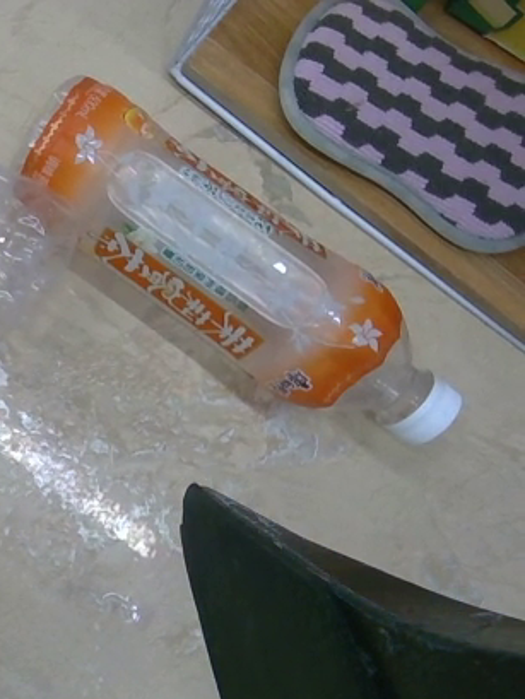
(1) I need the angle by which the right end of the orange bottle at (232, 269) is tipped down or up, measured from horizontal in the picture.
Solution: 37° down
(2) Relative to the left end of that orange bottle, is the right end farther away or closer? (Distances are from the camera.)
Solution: farther away
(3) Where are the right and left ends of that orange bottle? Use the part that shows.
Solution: (443, 431) and (38, 123)
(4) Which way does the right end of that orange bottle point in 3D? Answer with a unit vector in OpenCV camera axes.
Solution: x=0.75, y=0.62, z=0.23
